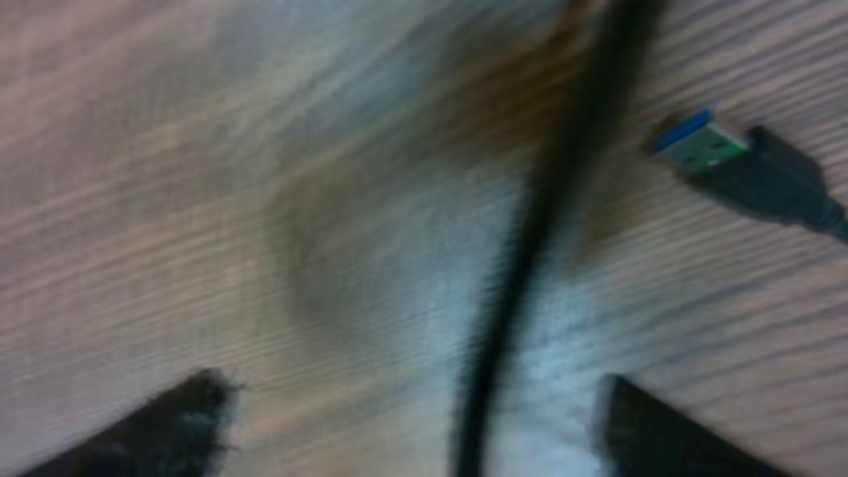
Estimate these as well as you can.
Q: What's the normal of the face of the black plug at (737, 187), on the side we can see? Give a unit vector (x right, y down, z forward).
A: [-0.30, 0.69, -0.66]
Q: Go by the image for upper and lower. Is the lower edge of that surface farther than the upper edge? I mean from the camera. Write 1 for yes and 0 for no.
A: 1
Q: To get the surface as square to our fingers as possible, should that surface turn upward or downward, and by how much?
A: turn it up by 22°
